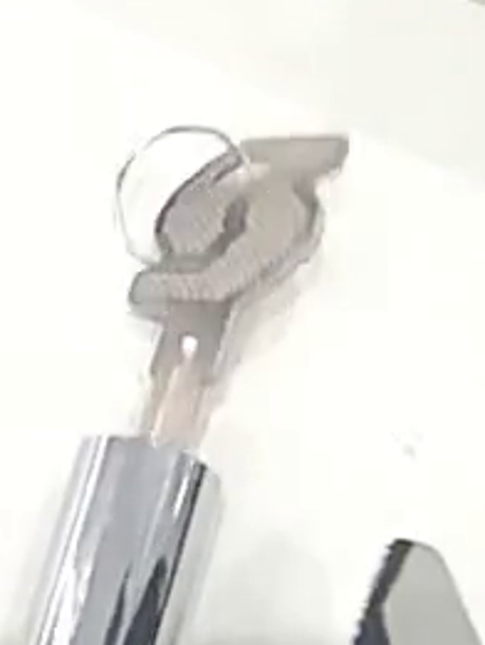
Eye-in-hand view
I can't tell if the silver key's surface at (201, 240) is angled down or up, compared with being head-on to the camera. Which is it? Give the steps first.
Normal (right, down, forward): x=-0.13, y=-0.38, z=-0.92
Result: up

